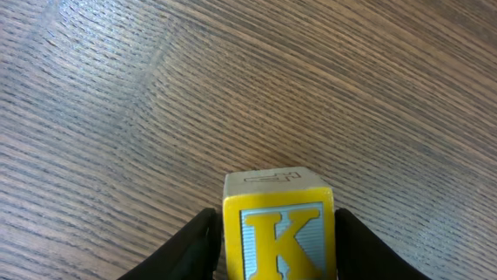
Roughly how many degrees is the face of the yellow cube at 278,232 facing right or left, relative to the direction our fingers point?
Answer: 9 deg right
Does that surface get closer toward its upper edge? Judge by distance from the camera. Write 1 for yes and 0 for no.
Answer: 1
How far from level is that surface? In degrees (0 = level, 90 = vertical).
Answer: 0 deg
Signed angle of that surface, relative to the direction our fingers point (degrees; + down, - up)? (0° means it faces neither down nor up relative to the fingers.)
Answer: -25
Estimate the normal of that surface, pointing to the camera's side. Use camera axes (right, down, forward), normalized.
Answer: [0.04, 0.08, -1.00]
